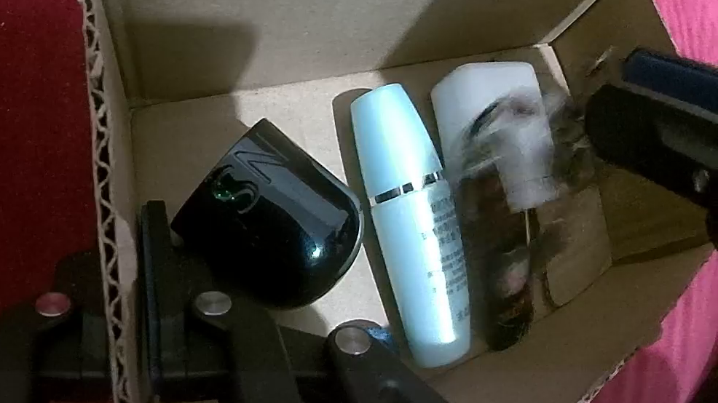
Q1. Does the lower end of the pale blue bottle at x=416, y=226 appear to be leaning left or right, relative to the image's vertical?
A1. Right

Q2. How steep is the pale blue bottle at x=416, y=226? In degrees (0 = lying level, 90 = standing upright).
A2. 3°

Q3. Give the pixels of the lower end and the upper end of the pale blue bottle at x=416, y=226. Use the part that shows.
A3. x=443, y=365 and x=372, y=90

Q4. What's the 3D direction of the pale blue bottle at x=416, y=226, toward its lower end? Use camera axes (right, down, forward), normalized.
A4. [0.30, 0.95, -0.03]

